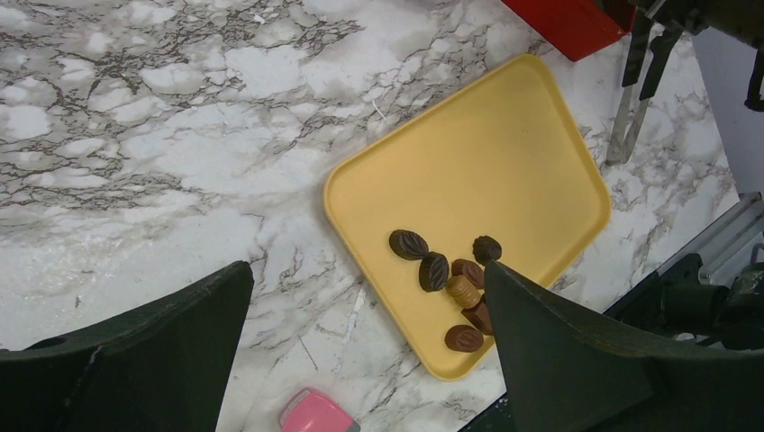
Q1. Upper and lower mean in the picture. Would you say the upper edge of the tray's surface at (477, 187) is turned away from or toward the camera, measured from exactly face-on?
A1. Away.

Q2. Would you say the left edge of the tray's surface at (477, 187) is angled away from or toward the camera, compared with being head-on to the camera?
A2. Toward.

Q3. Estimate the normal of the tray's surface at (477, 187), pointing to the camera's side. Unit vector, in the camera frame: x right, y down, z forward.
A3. [0.42, -0.08, -0.90]

